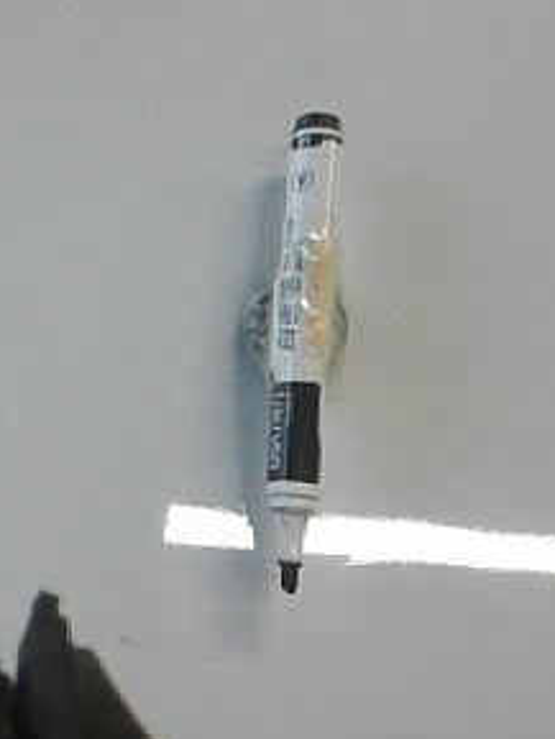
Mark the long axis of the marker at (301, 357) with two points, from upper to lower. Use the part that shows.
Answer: (319, 113) and (284, 591)
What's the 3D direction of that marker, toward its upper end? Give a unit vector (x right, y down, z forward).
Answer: (0.06, -0.96, 0.27)
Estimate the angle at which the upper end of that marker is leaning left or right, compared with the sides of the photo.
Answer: Right by 4°.
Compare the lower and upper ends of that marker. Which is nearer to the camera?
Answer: Lower.
